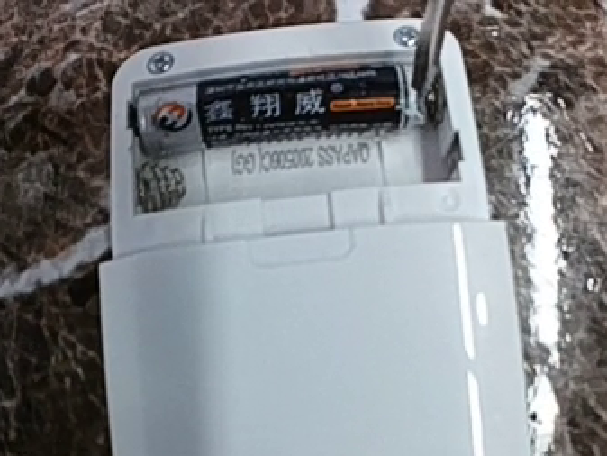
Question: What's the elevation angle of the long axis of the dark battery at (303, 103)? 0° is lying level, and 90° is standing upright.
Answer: 1 degree.

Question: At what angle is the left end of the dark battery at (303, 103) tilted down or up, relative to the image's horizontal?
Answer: 5 degrees down.

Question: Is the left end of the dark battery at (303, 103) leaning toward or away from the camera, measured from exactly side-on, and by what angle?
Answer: 1 degree toward the camera.

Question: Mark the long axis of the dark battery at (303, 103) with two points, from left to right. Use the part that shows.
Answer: (198, 116) and (409, 96)

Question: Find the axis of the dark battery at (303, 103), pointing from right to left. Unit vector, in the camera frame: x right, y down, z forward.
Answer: x=-1.00, y=0.10, z=0.00

